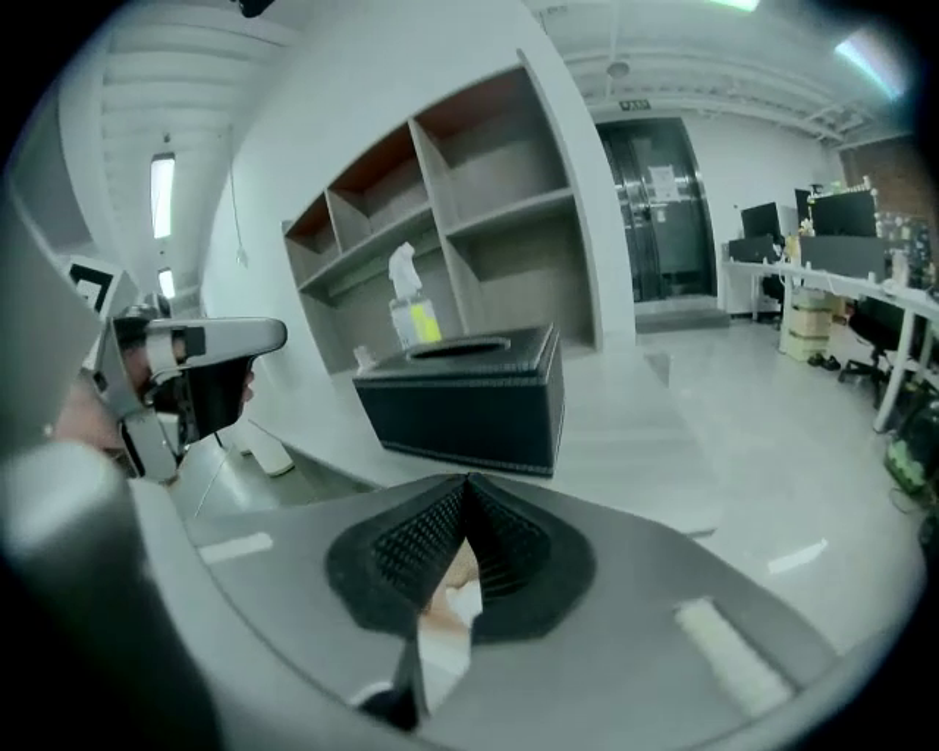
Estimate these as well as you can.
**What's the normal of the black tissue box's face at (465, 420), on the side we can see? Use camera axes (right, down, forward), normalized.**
x=-0.42, y=0.38, z=-0.82

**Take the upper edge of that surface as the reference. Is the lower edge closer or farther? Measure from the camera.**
farther

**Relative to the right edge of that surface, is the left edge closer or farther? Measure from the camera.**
farther

